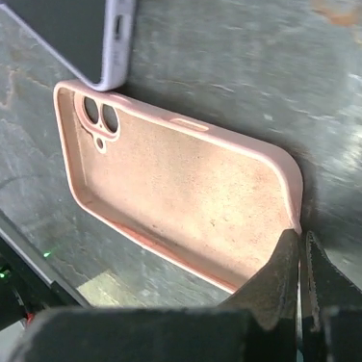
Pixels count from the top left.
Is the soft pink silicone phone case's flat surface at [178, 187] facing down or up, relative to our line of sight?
down
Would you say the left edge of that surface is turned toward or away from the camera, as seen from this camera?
away
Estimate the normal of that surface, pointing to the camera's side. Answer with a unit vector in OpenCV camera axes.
[-0.74, 0.35, -0.57]
